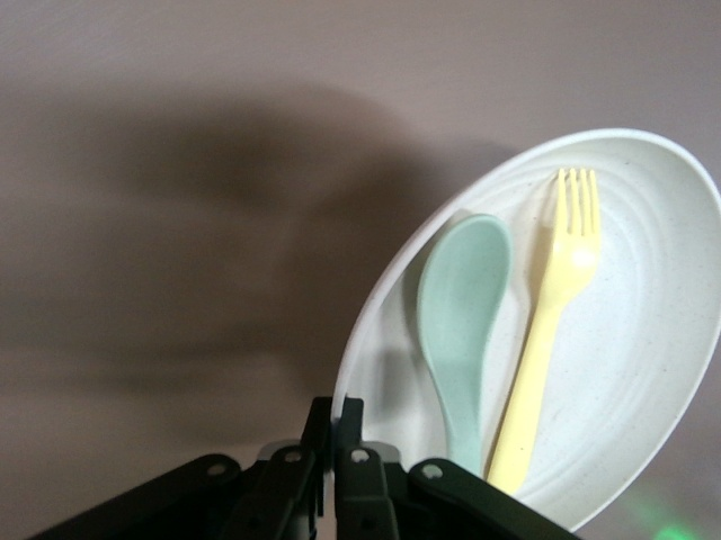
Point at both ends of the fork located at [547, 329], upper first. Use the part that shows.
[595, 170] and [498, 488]
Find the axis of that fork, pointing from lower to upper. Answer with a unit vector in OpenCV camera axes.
[0.14, -0.94, -0.30]
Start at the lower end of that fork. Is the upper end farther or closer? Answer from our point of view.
Closer.
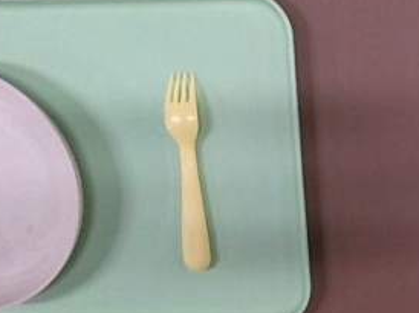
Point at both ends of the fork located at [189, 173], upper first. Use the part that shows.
[178, 72] and [199, 271]
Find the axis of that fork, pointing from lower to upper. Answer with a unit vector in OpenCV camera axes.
[-0.08, -0.99, -0.11]
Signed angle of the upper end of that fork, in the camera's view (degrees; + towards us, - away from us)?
8
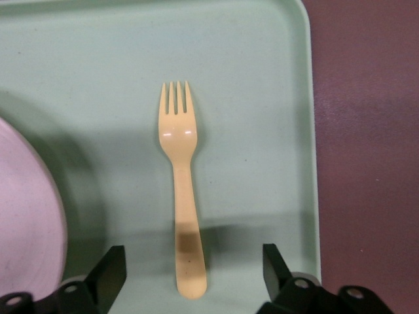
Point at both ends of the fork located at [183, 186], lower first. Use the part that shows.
[193, 299] and [174, 81]
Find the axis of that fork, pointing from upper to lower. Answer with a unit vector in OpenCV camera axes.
[0.07, 0.99, 0.08]
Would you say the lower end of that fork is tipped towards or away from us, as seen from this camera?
Away from us.
